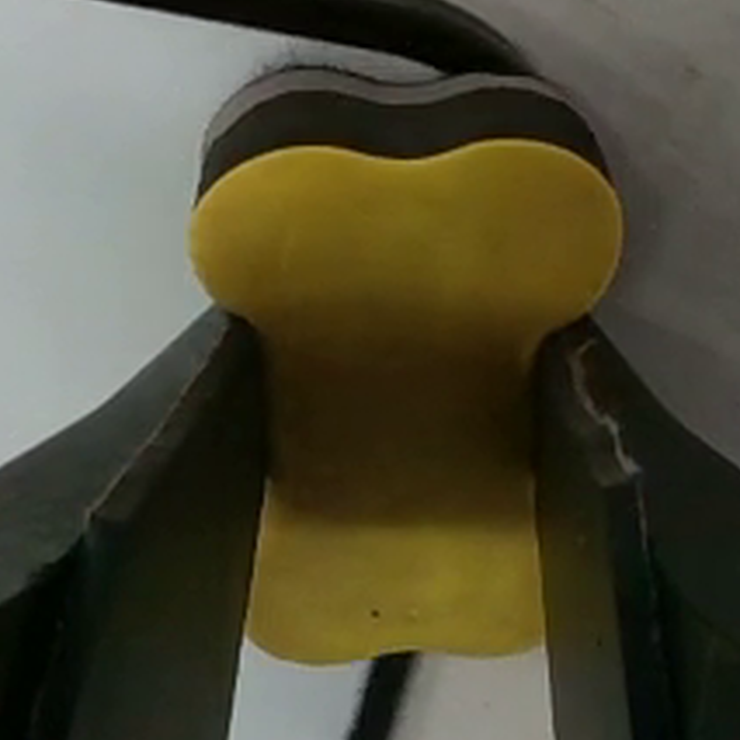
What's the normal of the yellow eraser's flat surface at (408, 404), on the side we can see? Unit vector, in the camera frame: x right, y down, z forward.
x=0.01, y=0.66, z=-0.76
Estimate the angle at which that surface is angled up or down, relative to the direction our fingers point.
18 degrees up.
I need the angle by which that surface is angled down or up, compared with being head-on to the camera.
42 degrees down.
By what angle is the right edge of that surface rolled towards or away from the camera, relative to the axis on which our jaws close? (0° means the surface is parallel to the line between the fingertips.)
4 degrees away.
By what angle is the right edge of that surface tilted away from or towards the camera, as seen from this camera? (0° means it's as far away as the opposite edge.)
2 degrees away.
